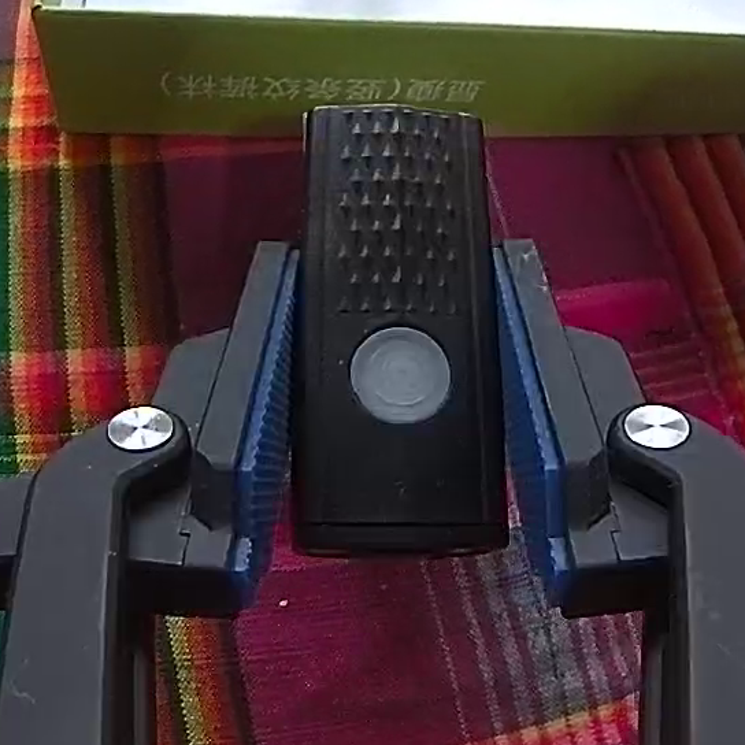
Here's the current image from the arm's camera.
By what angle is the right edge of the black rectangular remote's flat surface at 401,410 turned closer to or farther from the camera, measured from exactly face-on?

7° farther from the camera.

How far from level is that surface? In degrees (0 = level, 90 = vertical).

10°.

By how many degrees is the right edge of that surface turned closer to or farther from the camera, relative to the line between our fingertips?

5° farther from the camera.

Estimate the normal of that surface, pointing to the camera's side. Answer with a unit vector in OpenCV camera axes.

x=0.08, y=-0.15, z=-0.99

